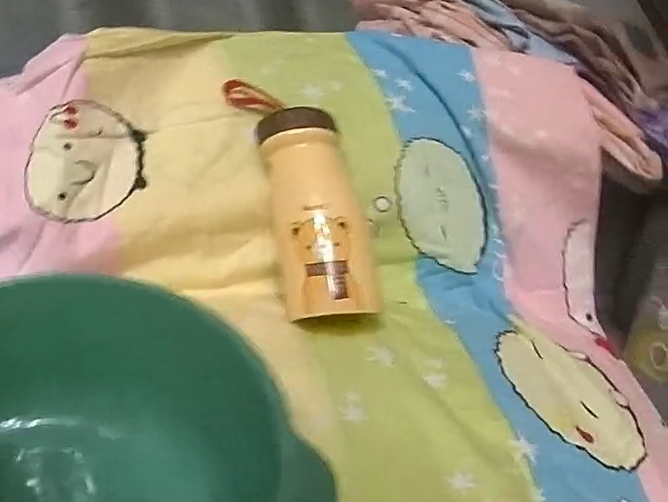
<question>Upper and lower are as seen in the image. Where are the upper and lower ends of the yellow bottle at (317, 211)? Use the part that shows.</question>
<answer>(285, 108) and (338, 317)</answer>
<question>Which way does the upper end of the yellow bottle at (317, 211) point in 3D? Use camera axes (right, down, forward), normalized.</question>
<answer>[-0.17, -0.94, 0.31]</answer>
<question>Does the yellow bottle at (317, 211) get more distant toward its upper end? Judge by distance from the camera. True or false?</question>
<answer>True</answer>
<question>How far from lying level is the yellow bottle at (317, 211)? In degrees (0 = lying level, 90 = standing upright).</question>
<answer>48 degrees</answer>
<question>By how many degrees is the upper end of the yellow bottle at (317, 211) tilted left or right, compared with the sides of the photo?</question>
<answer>Left by 14 degrees</answer>
